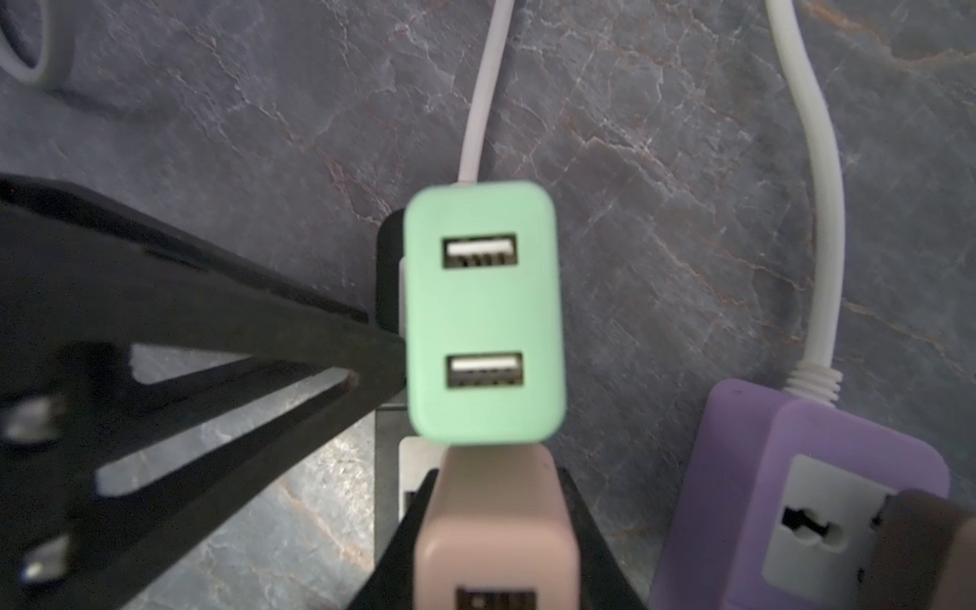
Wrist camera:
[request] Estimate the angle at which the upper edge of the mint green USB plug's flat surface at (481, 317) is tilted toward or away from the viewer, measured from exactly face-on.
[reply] 0 degrees.
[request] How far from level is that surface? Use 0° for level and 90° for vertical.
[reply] 1 degree.
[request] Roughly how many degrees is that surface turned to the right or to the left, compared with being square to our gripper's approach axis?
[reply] To the left by 3 degrees.
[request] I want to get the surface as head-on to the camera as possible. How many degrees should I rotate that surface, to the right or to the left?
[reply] Turn it to the right by 4 degrees.
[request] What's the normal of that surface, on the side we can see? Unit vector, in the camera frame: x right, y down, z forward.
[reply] [-0.05, -0.04, -1.00]
